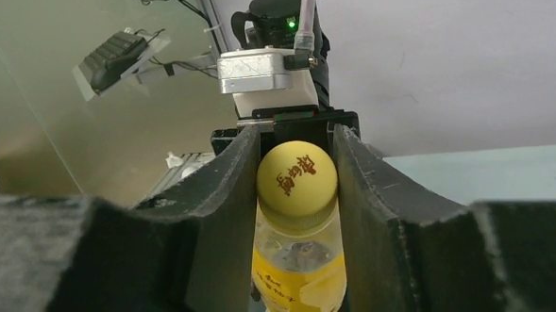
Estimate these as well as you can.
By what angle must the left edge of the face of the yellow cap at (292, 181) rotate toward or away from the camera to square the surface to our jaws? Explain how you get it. Normal (right, down, forward): [-0.07, -0.21, -0.98]
Line between the fingertips: [1.00, 0.00, -0.07]
Result: 0 deg
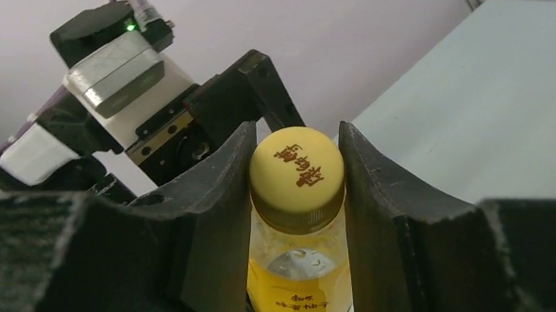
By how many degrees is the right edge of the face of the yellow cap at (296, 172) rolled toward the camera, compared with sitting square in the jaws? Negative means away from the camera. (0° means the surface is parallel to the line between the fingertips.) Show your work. Normal (right, down, forward): [-0.09, -0.41, -0.91]
Line between the fingertips: [1.00, 0.00, -0.07]
Result: 1
